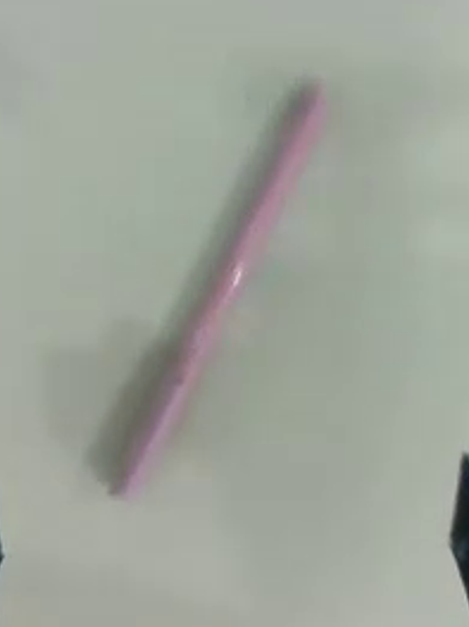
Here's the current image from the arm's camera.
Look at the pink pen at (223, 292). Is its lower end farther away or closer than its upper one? Farther away.
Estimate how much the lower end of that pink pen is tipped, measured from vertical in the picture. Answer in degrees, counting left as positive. 26
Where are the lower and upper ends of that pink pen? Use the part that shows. (122, 495) and (323, 88)
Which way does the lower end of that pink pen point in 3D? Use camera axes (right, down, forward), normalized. (-0.44, 0.88, 0.16)
